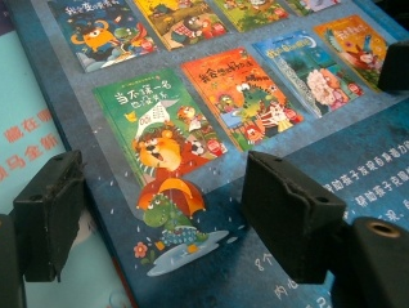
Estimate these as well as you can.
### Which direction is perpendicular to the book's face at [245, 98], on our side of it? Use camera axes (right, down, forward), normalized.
(0.31, -0.45, -0.84)

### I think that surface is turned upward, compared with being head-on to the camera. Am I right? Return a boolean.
true

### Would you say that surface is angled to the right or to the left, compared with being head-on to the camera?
right

